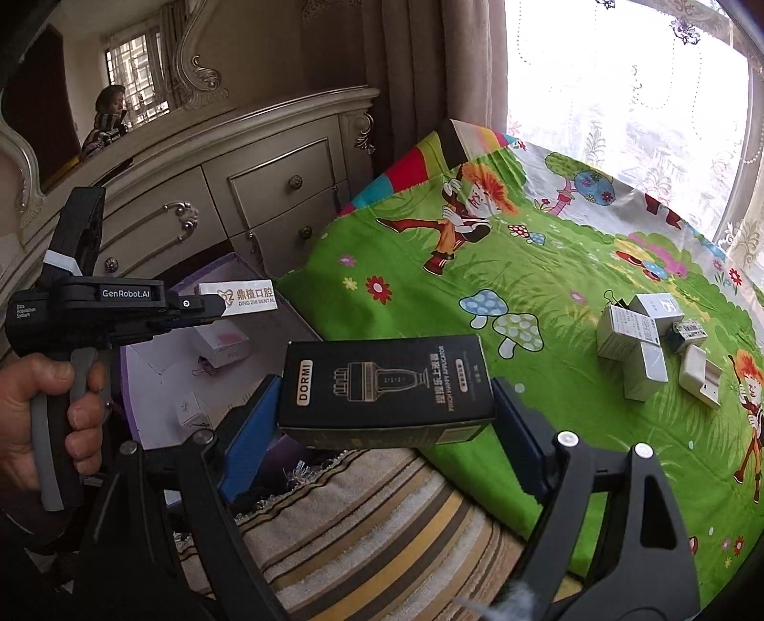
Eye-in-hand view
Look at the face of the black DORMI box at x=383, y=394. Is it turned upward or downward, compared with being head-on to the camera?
up
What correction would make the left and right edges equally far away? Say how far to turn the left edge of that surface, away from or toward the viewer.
turn it toward the viewer by 1°
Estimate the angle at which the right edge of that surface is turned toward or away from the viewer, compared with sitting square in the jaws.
toward by 1°
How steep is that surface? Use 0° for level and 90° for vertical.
4°
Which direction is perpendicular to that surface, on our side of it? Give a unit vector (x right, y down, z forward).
(-0.03, -0.64, -0.77)
